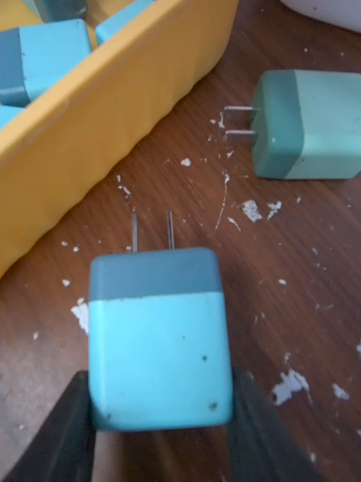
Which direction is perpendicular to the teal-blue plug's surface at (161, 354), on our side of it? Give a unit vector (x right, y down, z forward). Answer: [0.08, -0.17, -0.98]
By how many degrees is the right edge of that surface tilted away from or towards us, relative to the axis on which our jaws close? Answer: towards us by 1 deg
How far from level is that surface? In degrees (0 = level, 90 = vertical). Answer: 12 deg
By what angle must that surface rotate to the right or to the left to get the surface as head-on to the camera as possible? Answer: turn it to the left by 1 deg
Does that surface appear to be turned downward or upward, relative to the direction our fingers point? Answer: upward
